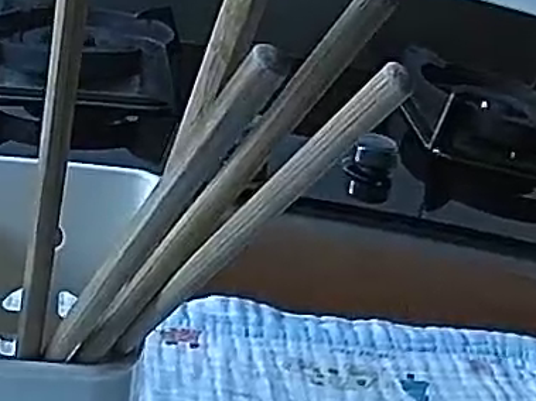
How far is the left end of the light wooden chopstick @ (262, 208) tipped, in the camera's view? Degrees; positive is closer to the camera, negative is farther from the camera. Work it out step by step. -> Ends: left (113, 349); right (408, 70)
Axis, right to left (right, down, forward): (-0.57, 0.54, 0.62)
Result: -41
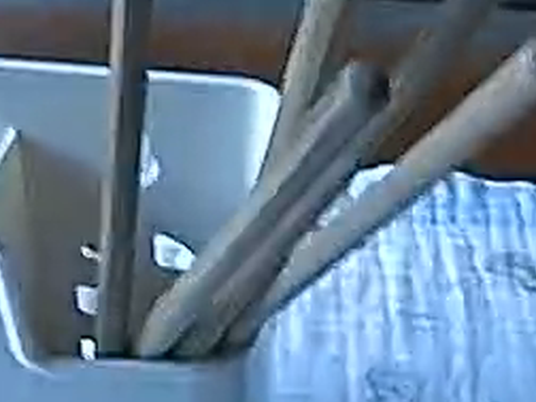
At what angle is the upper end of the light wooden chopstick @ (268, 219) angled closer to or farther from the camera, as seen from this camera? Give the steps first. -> Ends: upper (379, 76); lower (154, 361)
Axis, lower to upper (right, down, forward): (0.42, -0.54, -0.73)
Result: 49 deg closer to the camera
